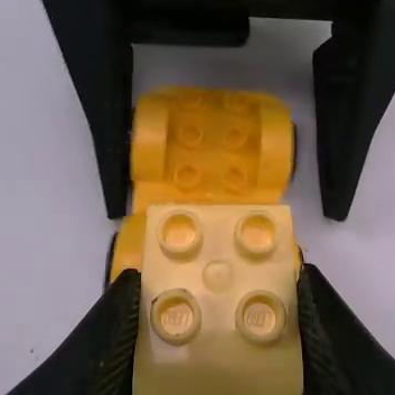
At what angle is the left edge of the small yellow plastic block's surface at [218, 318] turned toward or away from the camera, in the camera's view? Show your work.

Normal (right, down, forward): (-0.07, -0.36, -0.93)
Result: 1 deg away from the camera

